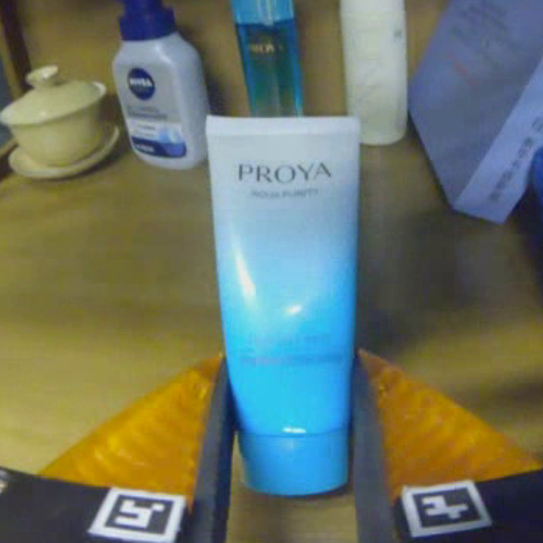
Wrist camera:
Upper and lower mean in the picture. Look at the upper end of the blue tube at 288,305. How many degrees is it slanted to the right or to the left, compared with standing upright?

Right by 7°.

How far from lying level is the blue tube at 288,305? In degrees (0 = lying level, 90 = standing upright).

61°.

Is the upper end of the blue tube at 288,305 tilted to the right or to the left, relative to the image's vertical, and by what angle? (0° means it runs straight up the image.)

Left by 4°.

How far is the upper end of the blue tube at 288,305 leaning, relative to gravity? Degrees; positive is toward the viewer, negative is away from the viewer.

-29

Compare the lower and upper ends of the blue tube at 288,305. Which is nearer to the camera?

Upper.

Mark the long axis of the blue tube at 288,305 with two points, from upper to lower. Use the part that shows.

276,114 and 301,494

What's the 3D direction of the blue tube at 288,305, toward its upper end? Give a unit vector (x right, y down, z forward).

(-0.06, -0.97, -0.25)

